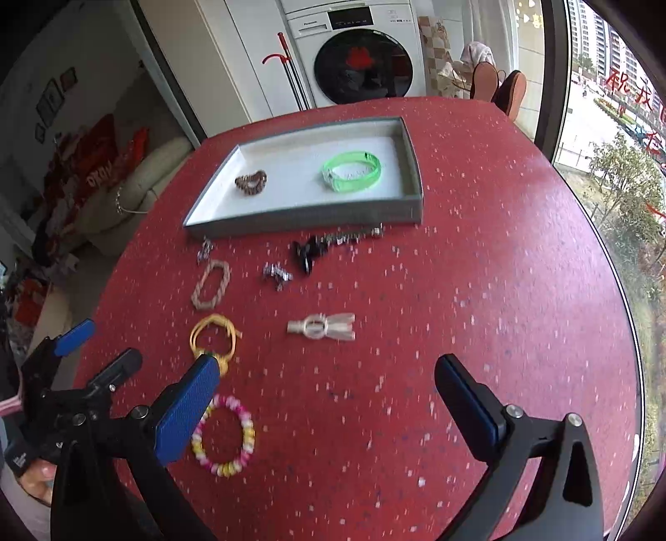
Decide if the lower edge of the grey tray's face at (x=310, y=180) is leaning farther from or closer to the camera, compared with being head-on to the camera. closer
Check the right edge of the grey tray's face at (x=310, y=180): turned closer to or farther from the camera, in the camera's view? closer
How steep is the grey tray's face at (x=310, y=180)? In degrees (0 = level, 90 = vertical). 0°
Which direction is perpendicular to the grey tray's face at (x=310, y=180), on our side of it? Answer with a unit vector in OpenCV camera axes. x=-0.22, y=-0.56, z=-0.80
